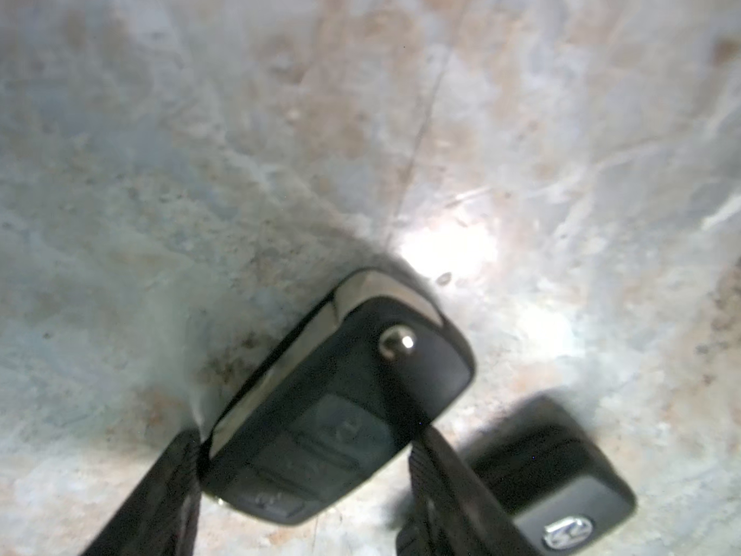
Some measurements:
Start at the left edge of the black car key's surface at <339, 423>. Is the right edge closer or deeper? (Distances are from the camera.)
deeper
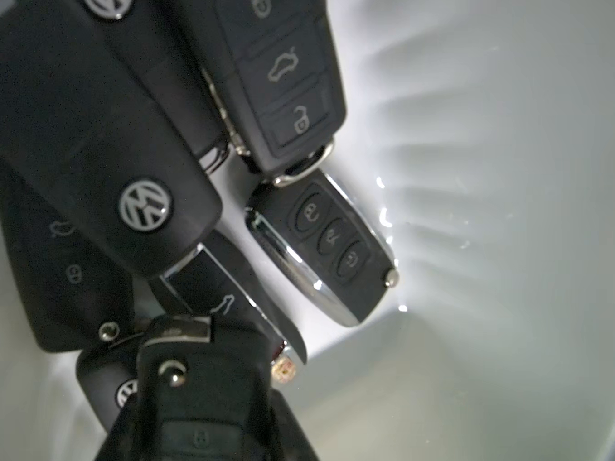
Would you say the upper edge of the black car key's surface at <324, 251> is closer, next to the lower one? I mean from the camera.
yep
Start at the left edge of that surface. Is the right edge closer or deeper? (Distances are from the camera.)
deeper
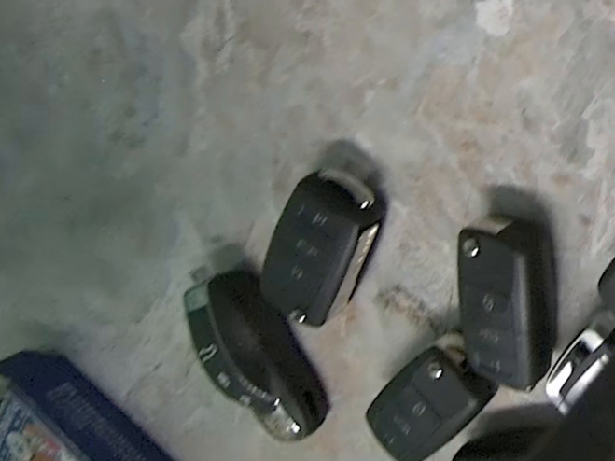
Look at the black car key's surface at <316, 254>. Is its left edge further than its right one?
yep
